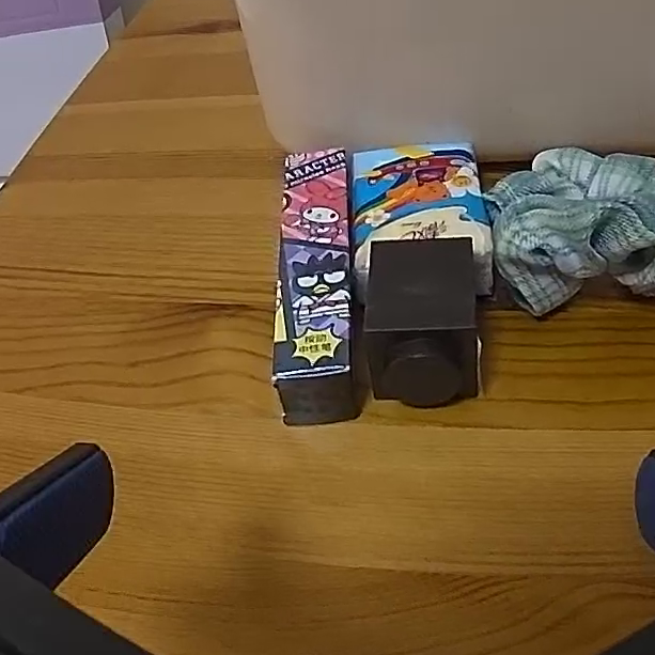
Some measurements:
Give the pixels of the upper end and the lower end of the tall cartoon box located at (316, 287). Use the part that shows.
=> (318, 151) and (315, 424)
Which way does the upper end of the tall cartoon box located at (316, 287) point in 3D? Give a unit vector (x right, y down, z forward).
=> [0.00, -0.74, 0.67]
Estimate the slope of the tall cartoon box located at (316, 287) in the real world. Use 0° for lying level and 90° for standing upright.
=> 1 deg
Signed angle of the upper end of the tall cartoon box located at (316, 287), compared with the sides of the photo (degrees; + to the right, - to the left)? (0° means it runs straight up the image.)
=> 1
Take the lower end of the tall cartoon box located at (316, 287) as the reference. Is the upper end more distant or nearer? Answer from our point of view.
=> more distant
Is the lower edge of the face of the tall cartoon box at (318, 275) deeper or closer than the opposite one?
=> closer
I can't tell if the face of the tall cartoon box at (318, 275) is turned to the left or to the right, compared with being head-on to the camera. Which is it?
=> to the left
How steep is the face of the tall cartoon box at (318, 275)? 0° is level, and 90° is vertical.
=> 3 deg
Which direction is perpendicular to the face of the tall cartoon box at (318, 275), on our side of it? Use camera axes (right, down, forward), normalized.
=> [-0.19, -0.68, -0.71]
